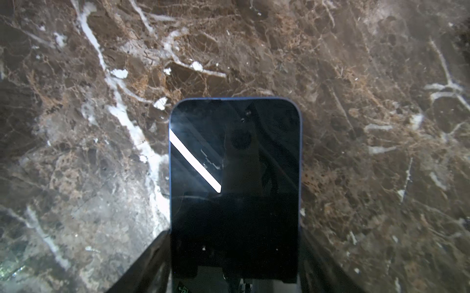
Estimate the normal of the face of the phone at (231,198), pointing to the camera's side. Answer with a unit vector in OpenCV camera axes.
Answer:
x=-0.04, y=0.05, z=-1.00
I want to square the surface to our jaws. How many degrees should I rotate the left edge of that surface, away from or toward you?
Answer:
turn it 3 degrees toward me
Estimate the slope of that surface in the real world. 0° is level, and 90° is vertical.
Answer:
13 degrees
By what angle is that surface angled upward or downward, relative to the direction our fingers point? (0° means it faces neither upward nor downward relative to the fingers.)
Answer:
24 degrees up
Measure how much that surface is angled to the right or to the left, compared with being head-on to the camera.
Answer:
4 degrees left
